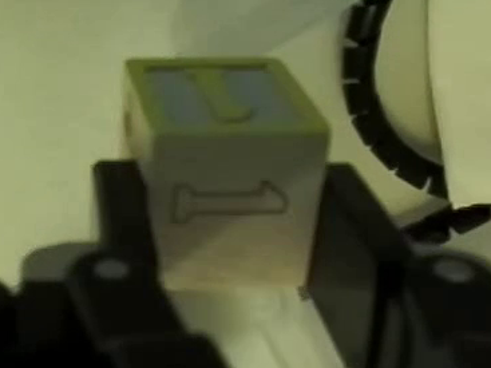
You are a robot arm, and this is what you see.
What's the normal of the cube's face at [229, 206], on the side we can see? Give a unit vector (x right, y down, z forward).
x=0.25, y=0.45, z=-0.86
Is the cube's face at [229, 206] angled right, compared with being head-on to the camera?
yes
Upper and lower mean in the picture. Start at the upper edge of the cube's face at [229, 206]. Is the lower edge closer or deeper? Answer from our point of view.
deeper
